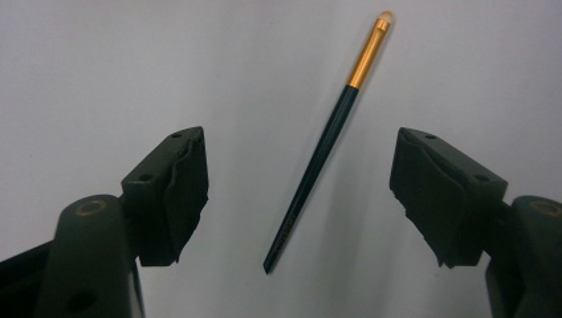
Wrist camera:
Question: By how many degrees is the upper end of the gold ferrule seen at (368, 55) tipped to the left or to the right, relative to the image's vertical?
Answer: 26° right

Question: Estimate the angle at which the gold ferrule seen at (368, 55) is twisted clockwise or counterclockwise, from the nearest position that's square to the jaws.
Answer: 25° CW

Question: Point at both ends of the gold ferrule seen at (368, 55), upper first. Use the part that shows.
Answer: (384, 20) and (352, 86)

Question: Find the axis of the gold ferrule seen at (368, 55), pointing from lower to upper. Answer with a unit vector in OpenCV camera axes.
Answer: [0.42, -0.90, -0.10]

